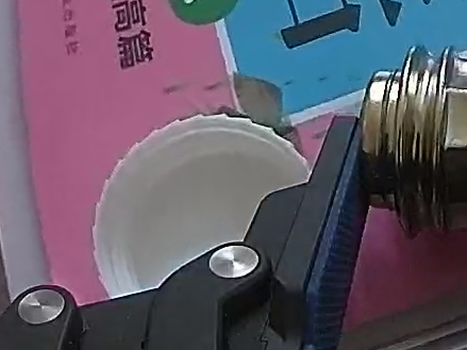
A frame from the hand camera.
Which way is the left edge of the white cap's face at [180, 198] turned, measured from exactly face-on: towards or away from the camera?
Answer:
away from the camera
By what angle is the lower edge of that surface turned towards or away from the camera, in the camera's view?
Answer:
away from the camera by 3 degrees
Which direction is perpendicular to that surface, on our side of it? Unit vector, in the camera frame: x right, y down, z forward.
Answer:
x=-0.13, y=0.01, z=-0.99
